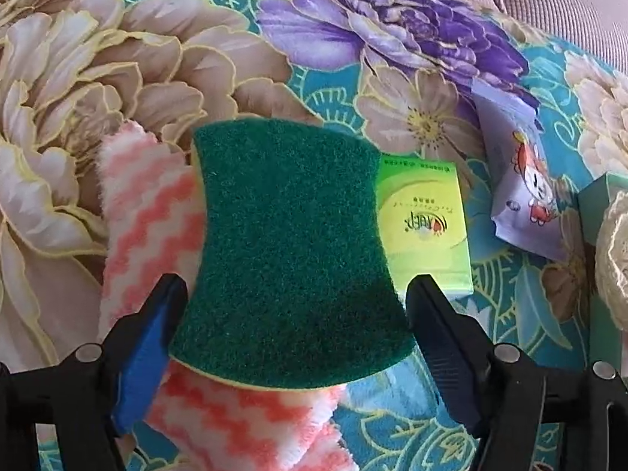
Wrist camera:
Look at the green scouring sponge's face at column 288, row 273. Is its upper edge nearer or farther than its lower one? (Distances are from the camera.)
Farther

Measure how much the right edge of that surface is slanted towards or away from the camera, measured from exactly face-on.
Away from the camera by 8°

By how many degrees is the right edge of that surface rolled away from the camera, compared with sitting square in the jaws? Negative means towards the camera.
7

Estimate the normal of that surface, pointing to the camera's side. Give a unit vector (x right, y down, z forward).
x=0.18, y=-0.48, z=-0.86

